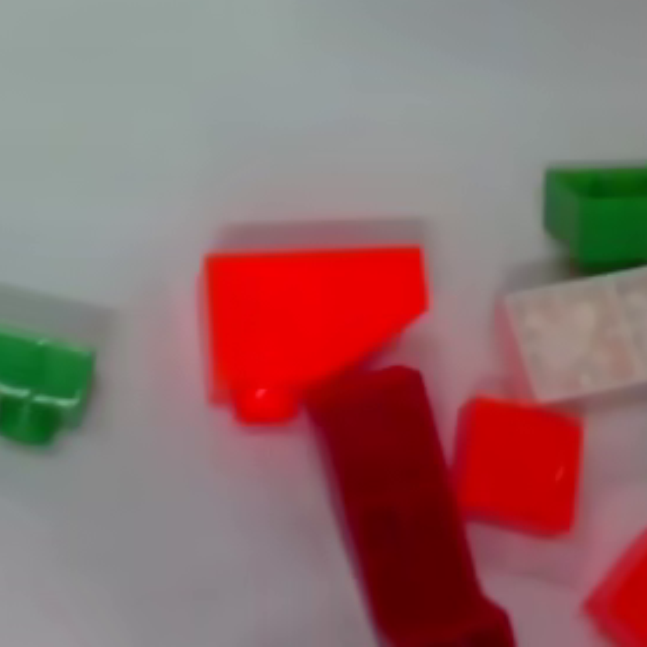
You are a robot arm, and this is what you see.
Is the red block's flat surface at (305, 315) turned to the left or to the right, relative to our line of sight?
Right.
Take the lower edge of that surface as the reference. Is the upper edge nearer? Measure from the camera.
No.
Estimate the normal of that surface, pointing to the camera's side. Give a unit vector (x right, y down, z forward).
[0.17, -0.19, -0.97]
